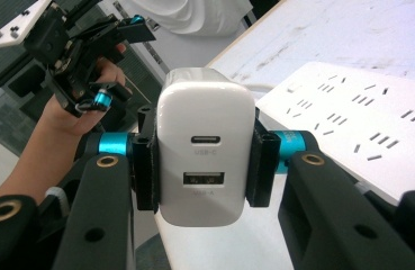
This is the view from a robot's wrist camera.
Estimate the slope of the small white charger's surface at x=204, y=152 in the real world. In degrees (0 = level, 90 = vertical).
80 deg.
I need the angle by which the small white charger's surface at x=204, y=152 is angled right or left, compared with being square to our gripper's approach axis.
0 deg.
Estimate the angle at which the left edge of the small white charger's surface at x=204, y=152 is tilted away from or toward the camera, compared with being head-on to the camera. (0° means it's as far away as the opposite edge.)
Toward by 7 deg.
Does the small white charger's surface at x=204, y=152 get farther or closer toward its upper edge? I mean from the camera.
Closer.
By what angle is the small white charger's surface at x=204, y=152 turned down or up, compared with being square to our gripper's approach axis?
Down by 1 deg.
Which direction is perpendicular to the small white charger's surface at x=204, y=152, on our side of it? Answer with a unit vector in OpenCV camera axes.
[0.13, 0.33, -0.94]
